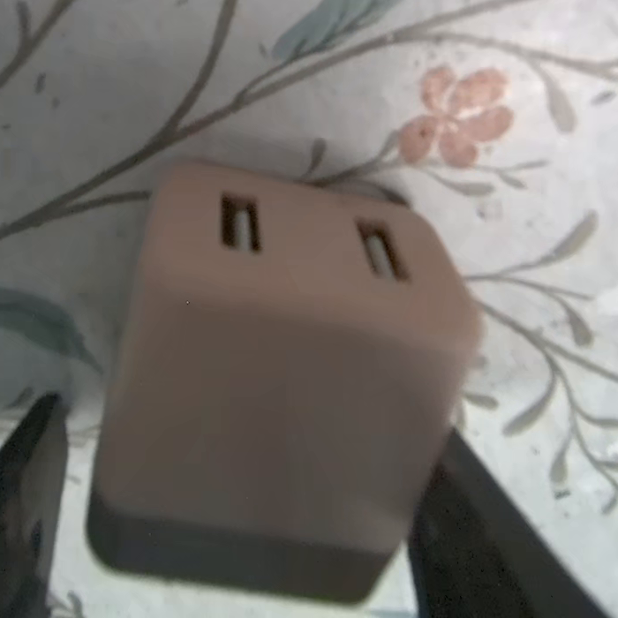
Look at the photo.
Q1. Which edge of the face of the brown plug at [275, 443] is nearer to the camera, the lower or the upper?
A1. upper

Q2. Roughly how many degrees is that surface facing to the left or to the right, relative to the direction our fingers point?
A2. 0°

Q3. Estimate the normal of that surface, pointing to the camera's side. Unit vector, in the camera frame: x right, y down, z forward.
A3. (0.13, 0.61, -0.78)

